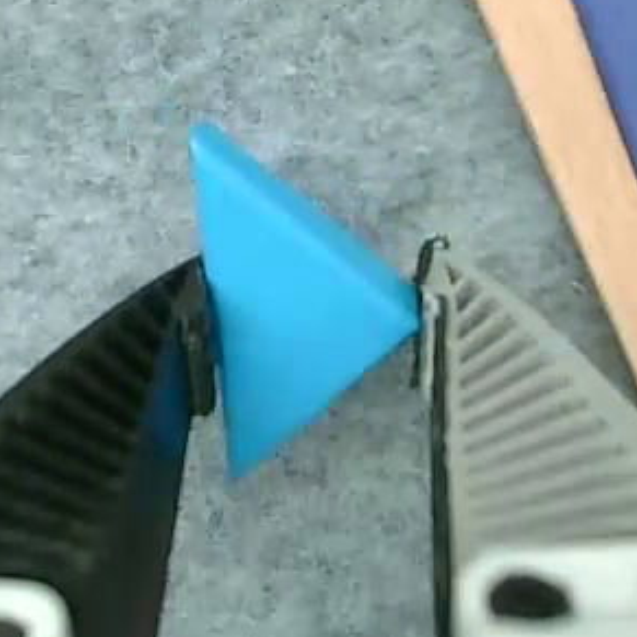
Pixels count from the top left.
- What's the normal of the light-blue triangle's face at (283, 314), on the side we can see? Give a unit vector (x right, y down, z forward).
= x=-0.28, y=0.39, z=-0.87
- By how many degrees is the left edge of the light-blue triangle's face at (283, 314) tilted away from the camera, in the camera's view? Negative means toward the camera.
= 20
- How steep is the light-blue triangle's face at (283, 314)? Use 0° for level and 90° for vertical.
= 19°
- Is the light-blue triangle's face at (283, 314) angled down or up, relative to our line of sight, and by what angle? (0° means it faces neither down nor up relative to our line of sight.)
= down by 24°
